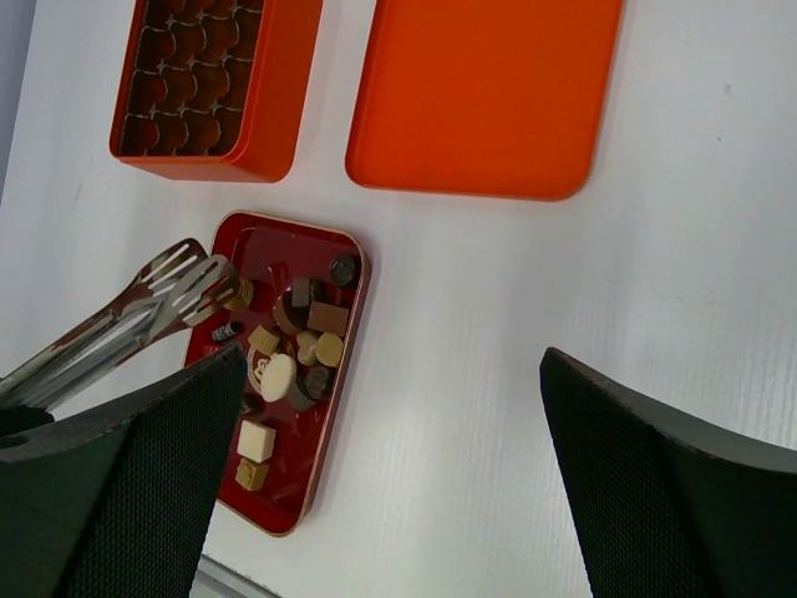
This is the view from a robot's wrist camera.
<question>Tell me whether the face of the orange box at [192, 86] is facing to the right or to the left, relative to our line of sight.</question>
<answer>left</answer>
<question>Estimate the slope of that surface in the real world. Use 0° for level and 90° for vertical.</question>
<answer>1 degree</answer>
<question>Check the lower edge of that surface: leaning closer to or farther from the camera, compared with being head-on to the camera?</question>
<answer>closer</answer>
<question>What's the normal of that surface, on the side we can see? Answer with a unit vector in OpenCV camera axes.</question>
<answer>x=-0.47, y=-0.10, z=-0.88</answer>
